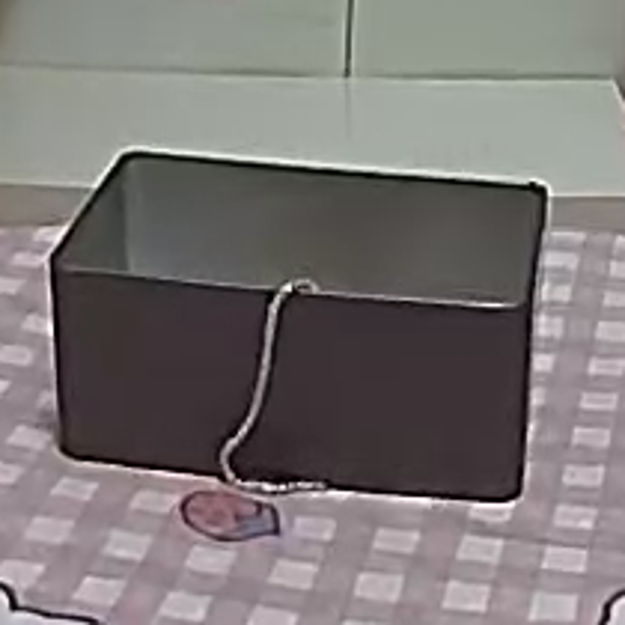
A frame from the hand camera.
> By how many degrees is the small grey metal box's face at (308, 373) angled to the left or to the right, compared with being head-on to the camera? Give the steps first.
Normal (right, down, forward): x=-0.15, y=0.45, z=-0.88
Result: 10 degrees to the left
